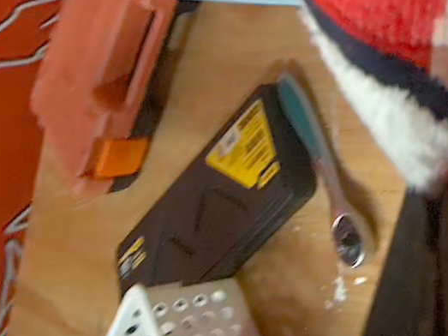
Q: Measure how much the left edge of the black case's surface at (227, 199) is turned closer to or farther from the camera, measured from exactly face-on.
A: farther from the camera by 57 degrees
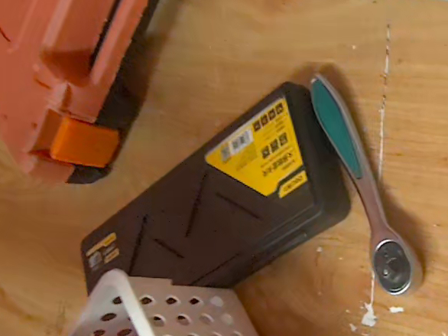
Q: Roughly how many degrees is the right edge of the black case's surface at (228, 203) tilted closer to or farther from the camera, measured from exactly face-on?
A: closer to the camera by 52 degrees
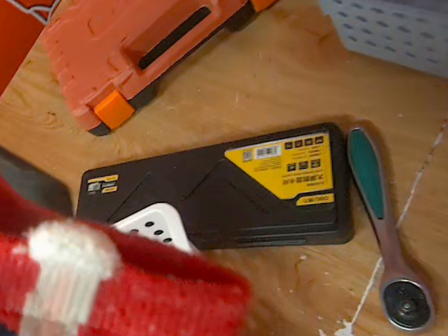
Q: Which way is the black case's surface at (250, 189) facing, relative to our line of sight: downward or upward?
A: upward
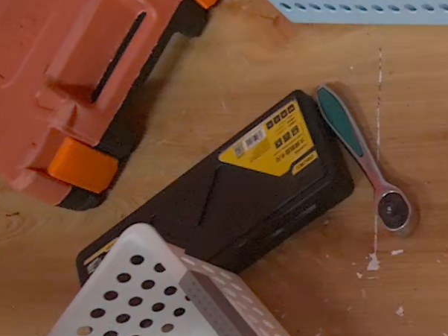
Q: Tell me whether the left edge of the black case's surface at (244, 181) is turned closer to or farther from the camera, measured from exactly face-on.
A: farther from the camera
